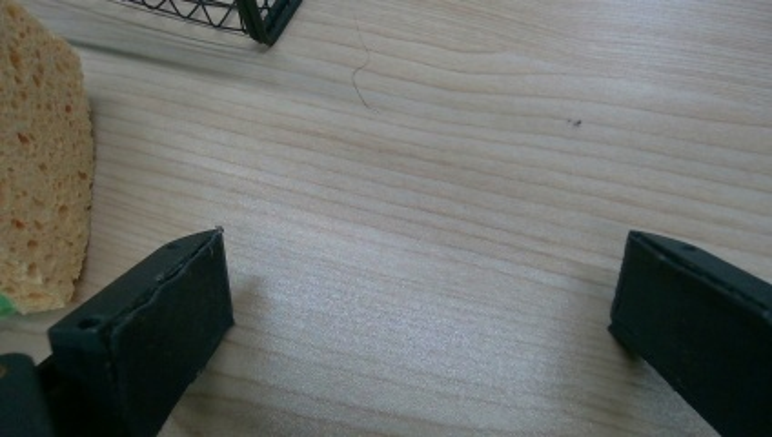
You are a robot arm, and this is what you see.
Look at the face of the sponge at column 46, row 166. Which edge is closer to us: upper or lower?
The lower edge.

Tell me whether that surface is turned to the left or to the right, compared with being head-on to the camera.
Right.

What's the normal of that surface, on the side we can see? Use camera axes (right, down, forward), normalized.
x=0.97, y=-0.20, z=0.16

